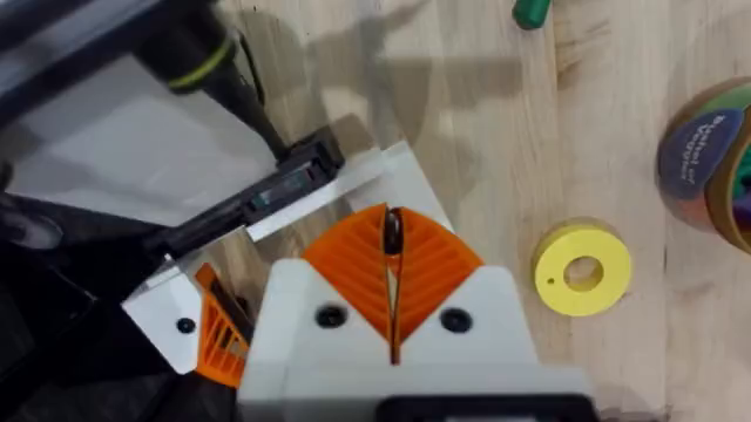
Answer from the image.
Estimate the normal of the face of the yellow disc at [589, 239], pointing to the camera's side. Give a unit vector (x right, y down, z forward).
x=-0.03, y=0.29, z=-0.96
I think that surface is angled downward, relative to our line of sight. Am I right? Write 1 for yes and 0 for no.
1
